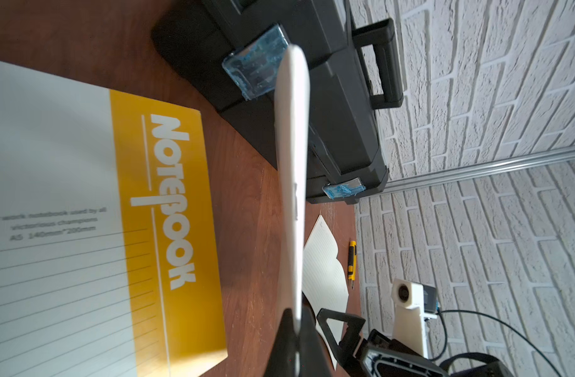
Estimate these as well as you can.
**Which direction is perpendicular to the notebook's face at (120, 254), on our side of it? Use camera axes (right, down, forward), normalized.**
x=0.66, y=-0.15, z=-0.74

